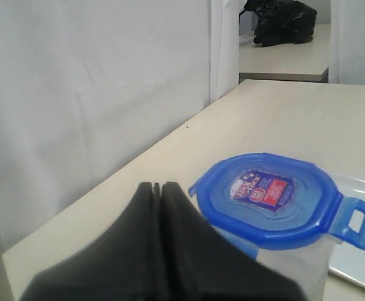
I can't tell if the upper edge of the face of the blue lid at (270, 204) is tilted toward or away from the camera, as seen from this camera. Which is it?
Away from the camera
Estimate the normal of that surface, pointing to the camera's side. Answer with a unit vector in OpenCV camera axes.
x=-0.13, y=-0.85, z=-0.51
